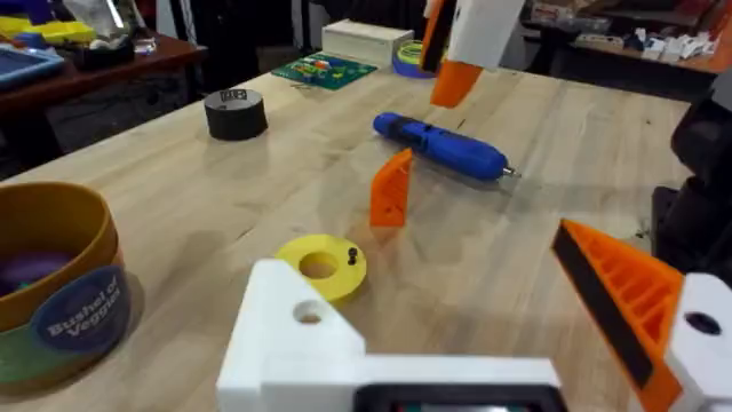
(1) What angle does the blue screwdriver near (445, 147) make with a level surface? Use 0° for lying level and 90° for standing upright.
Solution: 1 degree
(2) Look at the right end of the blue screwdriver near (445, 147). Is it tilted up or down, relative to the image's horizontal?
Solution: Down
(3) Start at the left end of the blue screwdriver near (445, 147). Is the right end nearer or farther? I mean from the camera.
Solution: Nearer
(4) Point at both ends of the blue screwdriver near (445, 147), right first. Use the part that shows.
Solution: (519, 177) and (374, 119)
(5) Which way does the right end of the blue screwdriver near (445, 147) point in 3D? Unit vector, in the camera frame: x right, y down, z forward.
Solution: x=0.73, y=0.41, z=-0.55
